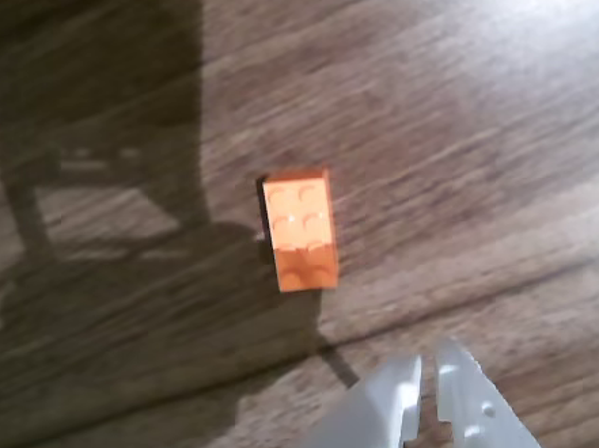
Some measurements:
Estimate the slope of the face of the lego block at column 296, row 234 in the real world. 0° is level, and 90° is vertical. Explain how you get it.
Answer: Normal (right, down, forward): x=-0.05, y=0.36, z=-0.93
Up: x=-0.07, y=0.36, z=-0.93
Result: 1 degree
